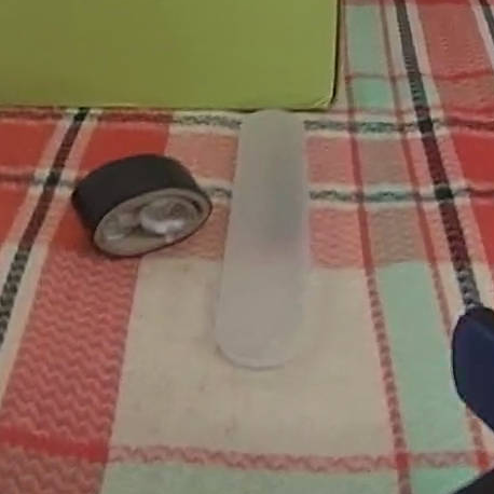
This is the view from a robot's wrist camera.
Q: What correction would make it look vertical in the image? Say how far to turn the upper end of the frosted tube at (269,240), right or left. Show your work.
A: Ends: upper (280,111); lower (256,369)
Result: turn it left by 5 degrees
